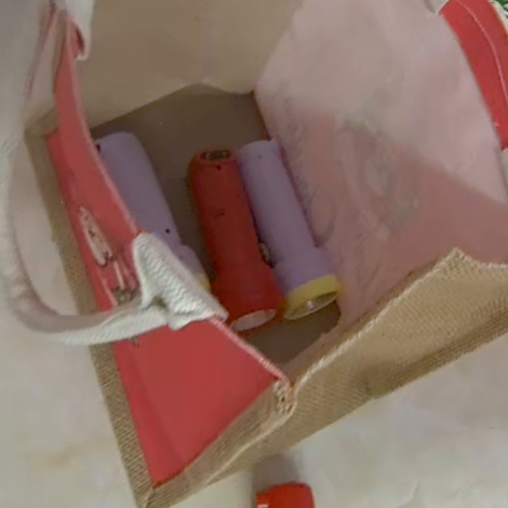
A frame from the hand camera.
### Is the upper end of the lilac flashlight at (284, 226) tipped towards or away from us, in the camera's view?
away from us

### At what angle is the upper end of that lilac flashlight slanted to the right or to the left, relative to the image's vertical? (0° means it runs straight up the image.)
to the left by 21 degrees

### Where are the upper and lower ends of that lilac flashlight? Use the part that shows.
(251, 142) and (317, 310)

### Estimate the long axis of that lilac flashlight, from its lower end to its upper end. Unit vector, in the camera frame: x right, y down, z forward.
(-0.35, -0.89, 0.30)

